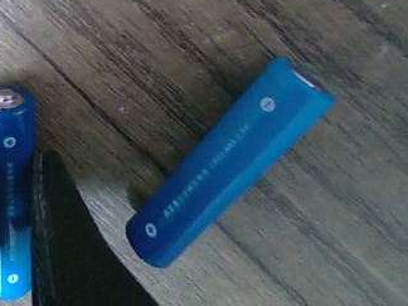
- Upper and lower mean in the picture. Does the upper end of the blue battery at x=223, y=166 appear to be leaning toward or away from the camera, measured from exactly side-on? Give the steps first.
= Ends: upper x=307, y=74; lower x=139, y=256
Axis, lower to upper (right, down, forward): [0.59, -0.67, -0.44]
Result: Toward the camera
